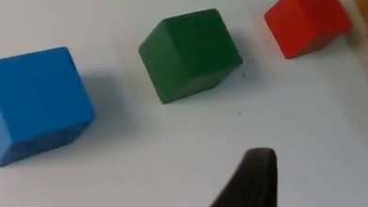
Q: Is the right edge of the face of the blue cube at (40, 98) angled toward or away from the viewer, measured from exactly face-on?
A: Away
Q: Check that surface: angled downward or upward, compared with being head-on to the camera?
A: Up
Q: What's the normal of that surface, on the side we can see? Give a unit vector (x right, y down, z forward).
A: [0.36, -0.42, -0.83]
